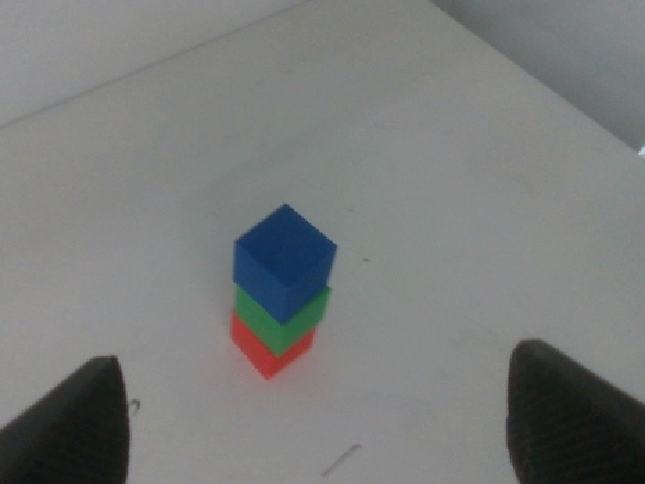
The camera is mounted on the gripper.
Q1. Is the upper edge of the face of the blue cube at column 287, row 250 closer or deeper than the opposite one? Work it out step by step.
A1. Normal (right, down, forward): [0.14, -0.59, -0.80]
Result: Deeper

